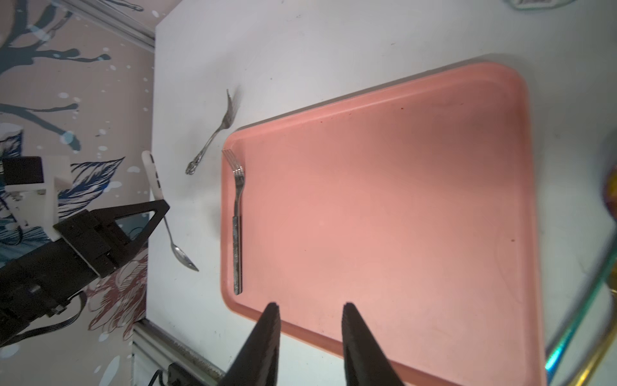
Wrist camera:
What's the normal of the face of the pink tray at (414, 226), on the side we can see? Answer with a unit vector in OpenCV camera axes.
[-0.55, -0.03, -0.84]
